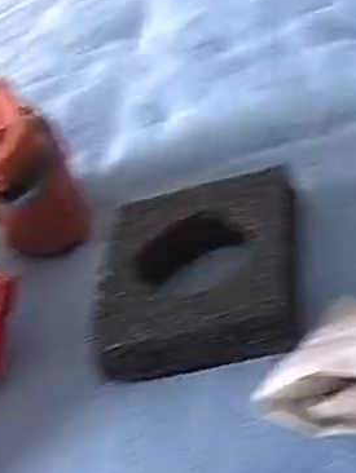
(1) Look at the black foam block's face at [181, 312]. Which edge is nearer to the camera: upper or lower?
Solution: the lower edge
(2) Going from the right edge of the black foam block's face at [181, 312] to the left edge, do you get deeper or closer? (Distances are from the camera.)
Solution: deeper
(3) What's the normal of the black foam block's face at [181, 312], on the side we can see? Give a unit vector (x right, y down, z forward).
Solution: x=-0.35, y=-0.72, z=-0.60
